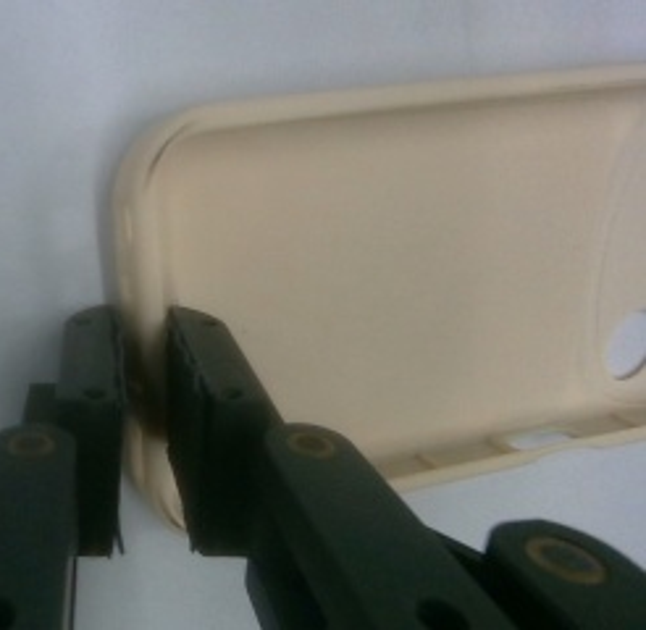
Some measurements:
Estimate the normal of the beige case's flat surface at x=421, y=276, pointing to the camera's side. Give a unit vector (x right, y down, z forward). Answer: x=0.58, y=0.24, z=-0.78
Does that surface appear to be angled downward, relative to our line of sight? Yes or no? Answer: Yes
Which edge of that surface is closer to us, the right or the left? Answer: Left
